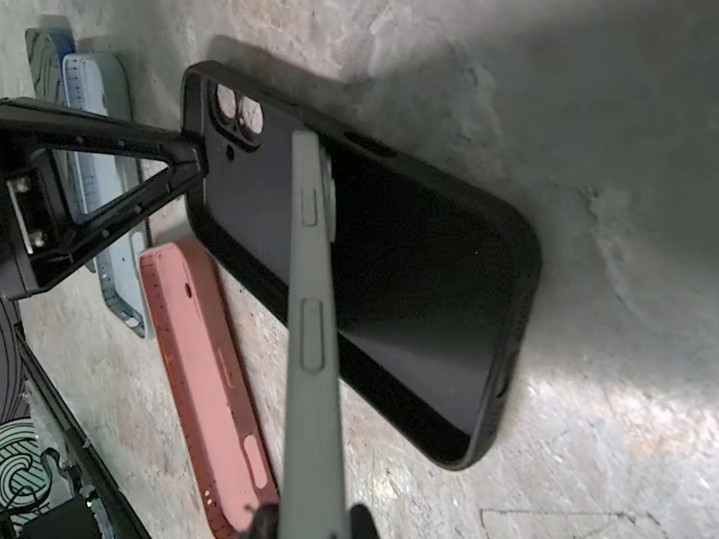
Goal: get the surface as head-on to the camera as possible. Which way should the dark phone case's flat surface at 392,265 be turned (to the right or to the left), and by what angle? turn it right by 47°
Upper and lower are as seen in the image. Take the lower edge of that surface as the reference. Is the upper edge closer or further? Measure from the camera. closer
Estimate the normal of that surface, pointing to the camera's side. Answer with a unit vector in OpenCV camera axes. x=-0.74, y=0.29, z=-0.61
